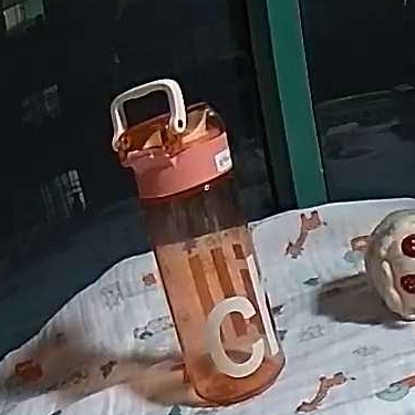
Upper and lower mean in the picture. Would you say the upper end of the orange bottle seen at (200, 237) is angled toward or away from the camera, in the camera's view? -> Toward the camera.
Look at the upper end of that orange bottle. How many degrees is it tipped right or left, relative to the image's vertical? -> Left by 16 deg.
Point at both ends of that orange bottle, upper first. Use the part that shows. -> (161, 77) and (250, 396)
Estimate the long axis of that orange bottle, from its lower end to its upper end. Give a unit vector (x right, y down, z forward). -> (-0.29, -0.94, -0.18)
